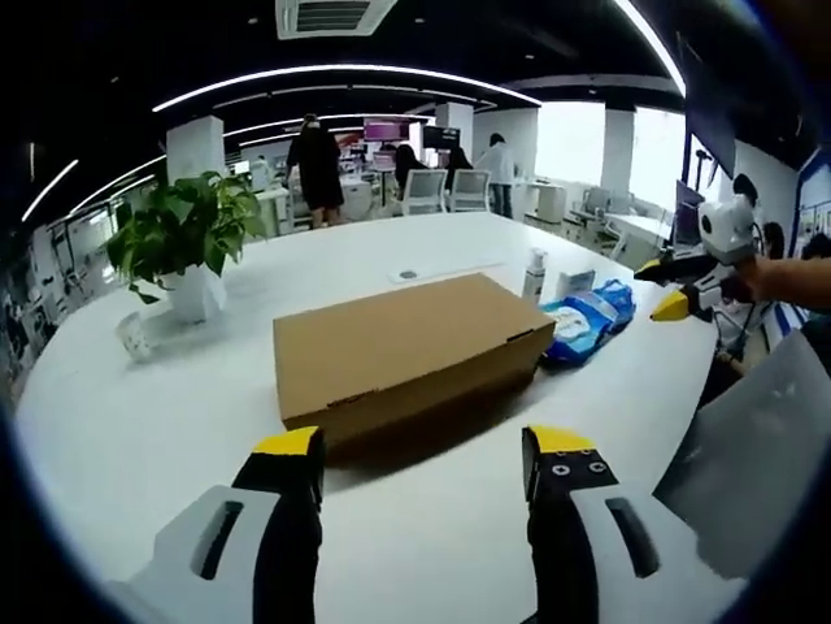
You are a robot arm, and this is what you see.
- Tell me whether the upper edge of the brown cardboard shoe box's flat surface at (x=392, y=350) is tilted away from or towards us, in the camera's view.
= away
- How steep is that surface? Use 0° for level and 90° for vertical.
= 1°
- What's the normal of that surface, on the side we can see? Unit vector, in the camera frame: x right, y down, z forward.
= (-0.02, -0.84, -0.54)
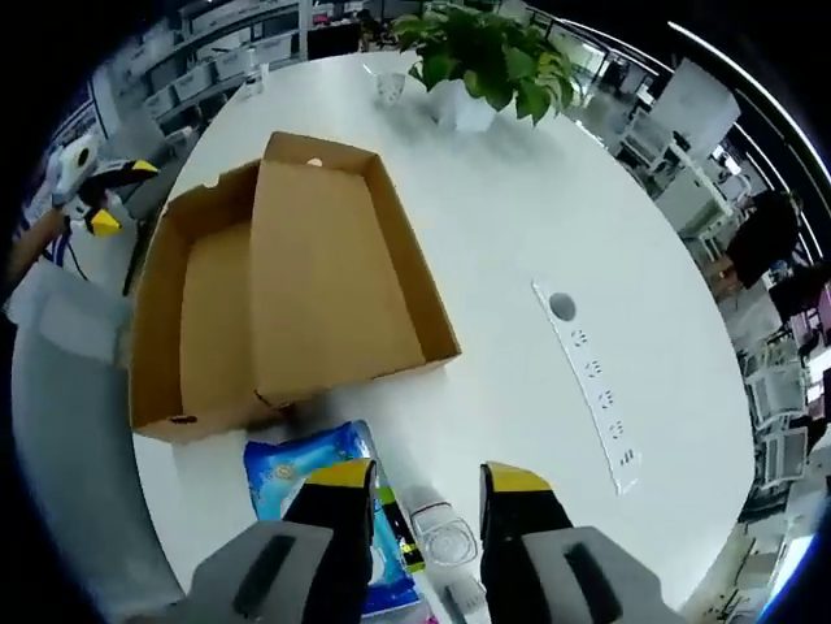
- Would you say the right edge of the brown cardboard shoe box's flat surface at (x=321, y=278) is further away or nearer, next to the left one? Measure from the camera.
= further away
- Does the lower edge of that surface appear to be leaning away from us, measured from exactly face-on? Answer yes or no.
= no
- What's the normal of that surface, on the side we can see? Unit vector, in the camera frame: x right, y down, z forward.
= (0.58, -0.49, -0.65)
